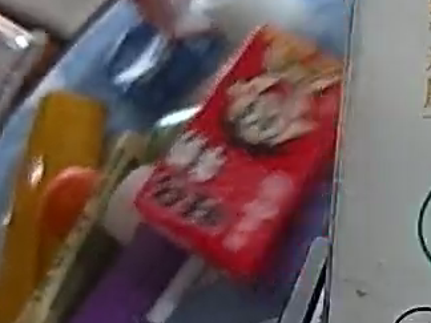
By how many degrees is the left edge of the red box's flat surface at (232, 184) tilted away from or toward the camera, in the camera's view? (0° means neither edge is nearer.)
4 deg away from the camera.
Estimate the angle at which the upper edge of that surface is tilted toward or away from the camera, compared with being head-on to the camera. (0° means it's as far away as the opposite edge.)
7 deg away from the camera.
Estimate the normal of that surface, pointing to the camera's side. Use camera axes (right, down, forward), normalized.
[-0.09, -0.15, -0.98]
